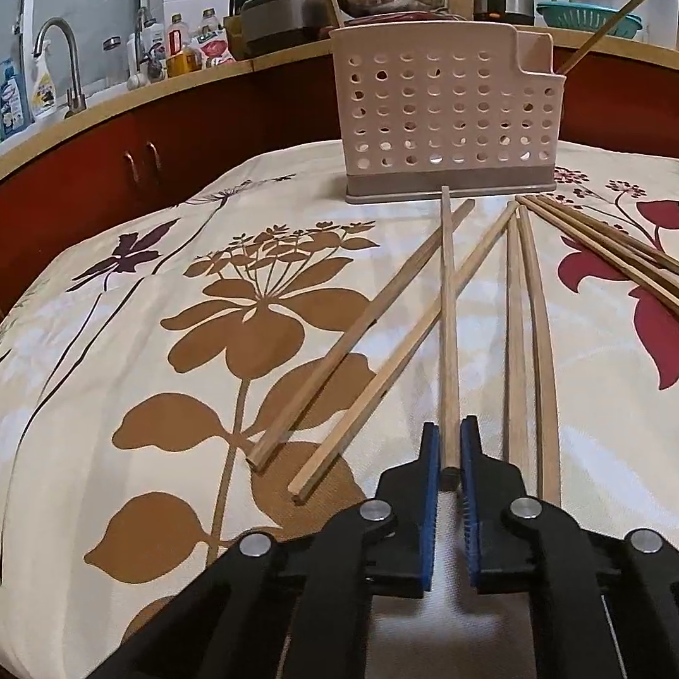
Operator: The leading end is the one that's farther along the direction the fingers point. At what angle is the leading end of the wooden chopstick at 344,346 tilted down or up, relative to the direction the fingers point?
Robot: 27° up
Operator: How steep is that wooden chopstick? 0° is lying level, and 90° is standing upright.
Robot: 0°
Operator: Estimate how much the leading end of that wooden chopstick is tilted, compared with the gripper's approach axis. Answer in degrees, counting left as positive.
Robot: -24
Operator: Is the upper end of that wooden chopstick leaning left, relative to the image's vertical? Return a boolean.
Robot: false
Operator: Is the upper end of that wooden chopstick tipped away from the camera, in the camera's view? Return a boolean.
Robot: true
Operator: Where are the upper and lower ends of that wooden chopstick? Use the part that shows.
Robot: 444,231 and 250,466
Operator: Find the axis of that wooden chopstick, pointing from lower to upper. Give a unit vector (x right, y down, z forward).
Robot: x=0.54, y=-0.62, z=0.57
